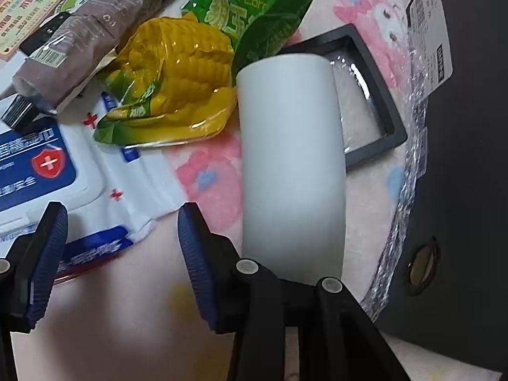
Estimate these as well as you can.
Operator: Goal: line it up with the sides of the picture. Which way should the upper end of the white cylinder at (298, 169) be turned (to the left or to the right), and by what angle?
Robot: Turn it right by 1°.
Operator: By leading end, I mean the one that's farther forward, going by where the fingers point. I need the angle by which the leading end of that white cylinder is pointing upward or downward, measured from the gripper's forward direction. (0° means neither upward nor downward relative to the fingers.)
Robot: Up by 66°.
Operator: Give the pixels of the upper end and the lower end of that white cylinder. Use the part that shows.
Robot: (287, 53) and (291, 285)
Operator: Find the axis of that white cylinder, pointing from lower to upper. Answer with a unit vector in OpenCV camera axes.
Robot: (-0.01, -1.00, -0.04)
